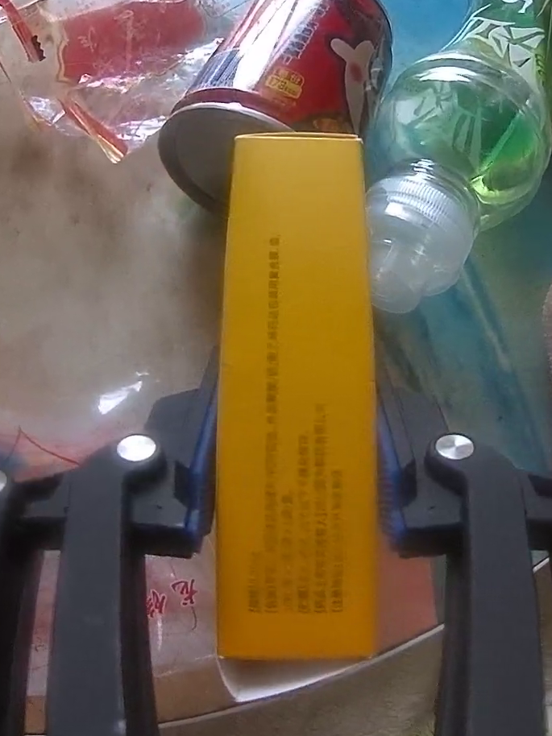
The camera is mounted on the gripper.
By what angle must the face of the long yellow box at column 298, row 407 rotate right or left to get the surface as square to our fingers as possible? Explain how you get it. Normal (right, down, forward): x=0.00, y=-0.20, z=-0.98
Fingers: x=0.03, y=-0.51, z=0.86
Result: Turn it left by 2 deg.
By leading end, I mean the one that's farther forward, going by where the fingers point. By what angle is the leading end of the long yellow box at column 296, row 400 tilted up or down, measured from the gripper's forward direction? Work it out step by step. Ends: upper column 301, row 134; lower column 290, row 660
Axis, lower to upper (right, down, forward): x=0.03, y=-0.98, z=0.20
Fingers: x=0.03, y=-0.51, z=0.86
Result: Up by 48 deg.
